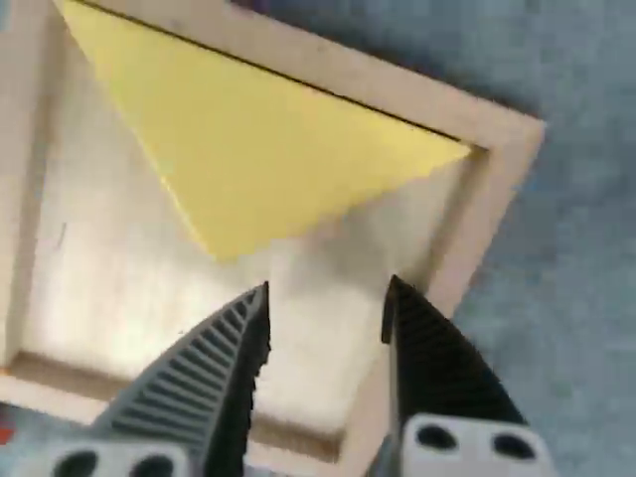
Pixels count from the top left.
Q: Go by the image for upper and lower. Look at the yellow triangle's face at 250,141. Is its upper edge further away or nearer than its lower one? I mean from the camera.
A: nearer
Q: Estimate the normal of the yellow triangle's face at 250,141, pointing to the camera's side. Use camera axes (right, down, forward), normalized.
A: [-0.02, 0.35, -0.93]
